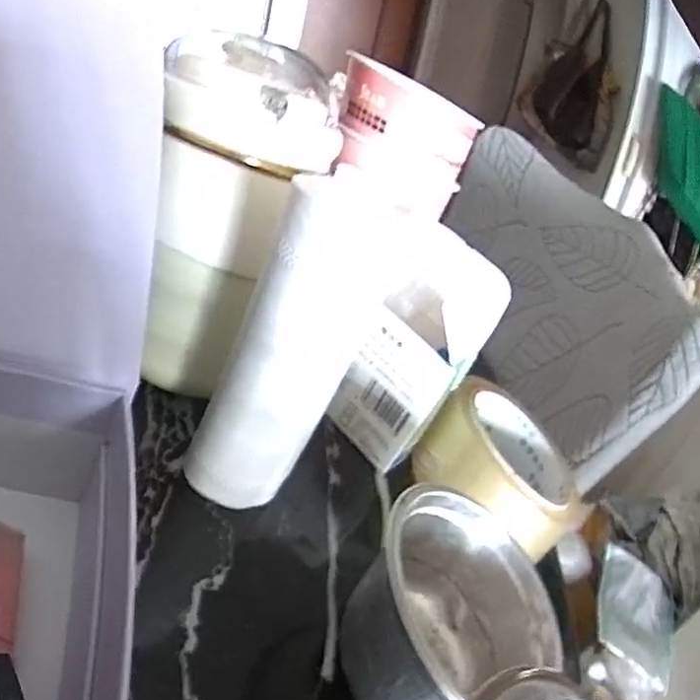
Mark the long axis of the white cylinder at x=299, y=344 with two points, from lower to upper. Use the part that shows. x=211, y=501 and x=370, y=181
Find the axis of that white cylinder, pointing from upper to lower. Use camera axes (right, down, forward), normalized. [-0.49, 0.77, 0.40]
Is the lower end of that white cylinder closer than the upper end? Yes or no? No.
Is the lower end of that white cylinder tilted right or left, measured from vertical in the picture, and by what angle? 26 degrees left.
